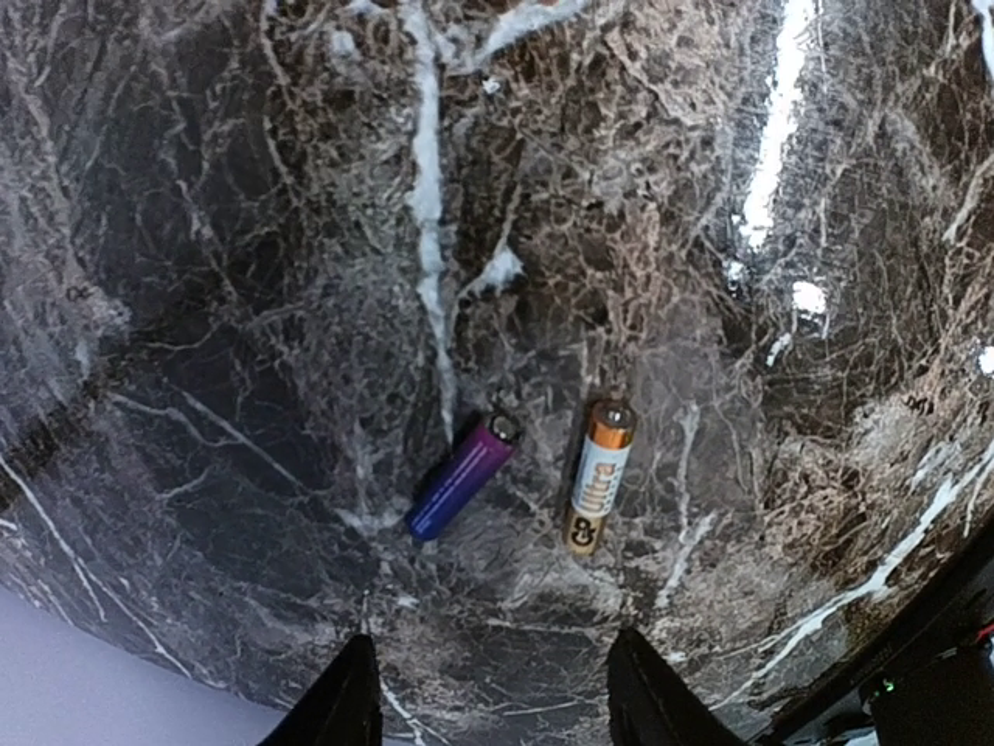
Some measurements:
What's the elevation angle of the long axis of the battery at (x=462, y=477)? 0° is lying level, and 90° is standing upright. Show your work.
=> Ends: lower (x=412, y=534); upper (x=511, y=418)
Axis, upper to lower (right, down, forward): [-0.56, 0.72, 0.41]
Up: [-0.11, 0.55, -0.83]
Result: 7 degrees
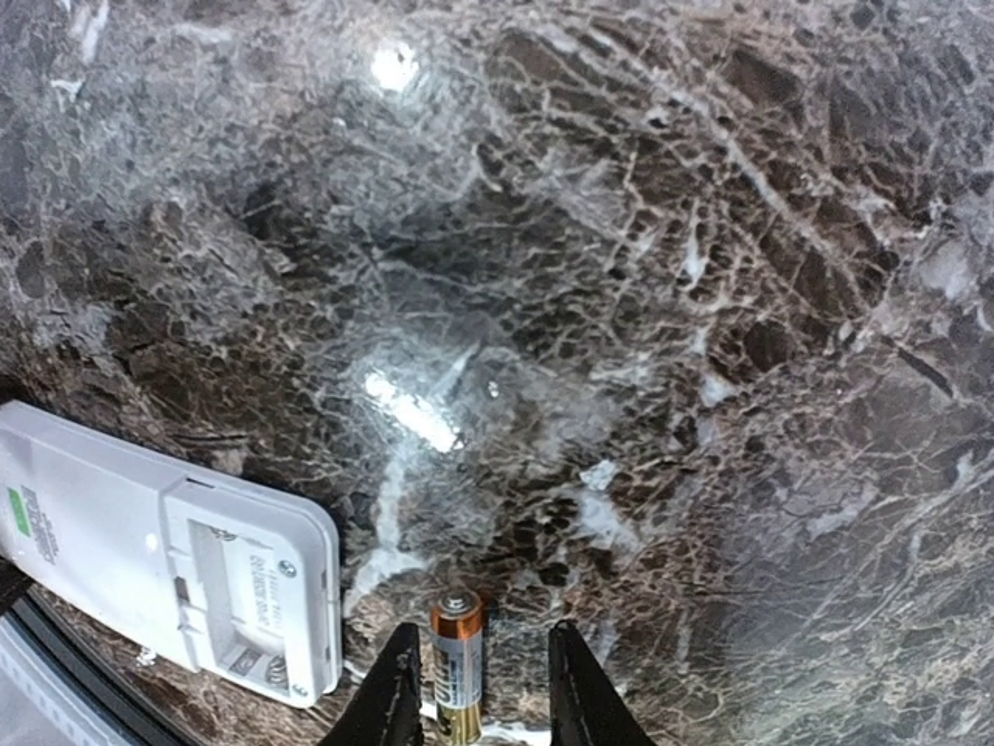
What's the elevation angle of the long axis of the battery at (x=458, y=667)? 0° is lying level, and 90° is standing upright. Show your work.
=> Ends: upper (x=457, y=589); lower (x=459, y=745)
Axis, lower to upper (right, down, forward): [0.03, -0.96, -0.28]
Up: [-0.17, 0.23, -0.96]
Result: 2 degrees
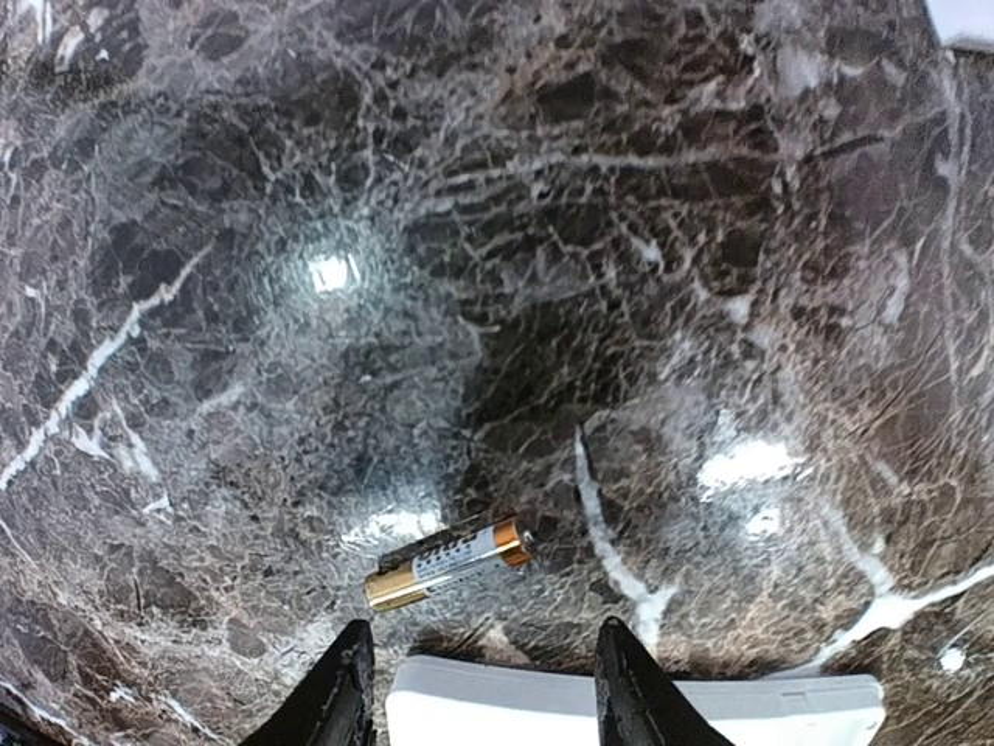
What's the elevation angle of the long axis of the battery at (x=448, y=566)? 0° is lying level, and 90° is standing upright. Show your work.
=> Ends: right (x=529, y=535); left (x=365, y=595)
Axis, left to right (right, down, forward): [0.86, -0.45, -0.25]
Up: [-0.17, 0.22, -0.96]
Result: 0 degrees
